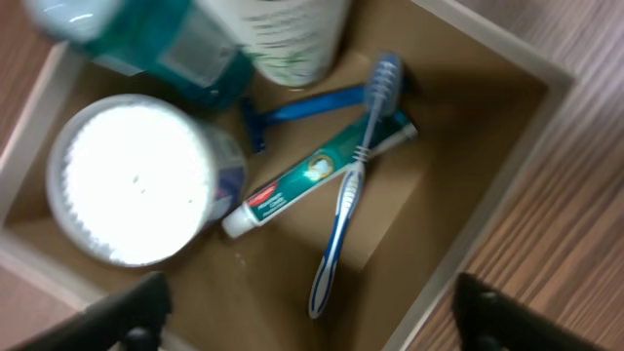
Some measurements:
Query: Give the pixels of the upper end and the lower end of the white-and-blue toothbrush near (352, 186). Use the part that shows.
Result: (393, 53) and (311, 318)
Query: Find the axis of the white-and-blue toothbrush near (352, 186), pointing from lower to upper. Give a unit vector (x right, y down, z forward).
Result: (0.25, -0.93, -0.28)
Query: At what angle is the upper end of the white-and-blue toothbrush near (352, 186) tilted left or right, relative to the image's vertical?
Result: right by 17 degrees
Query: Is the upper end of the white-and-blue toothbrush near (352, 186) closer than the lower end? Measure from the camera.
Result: yes
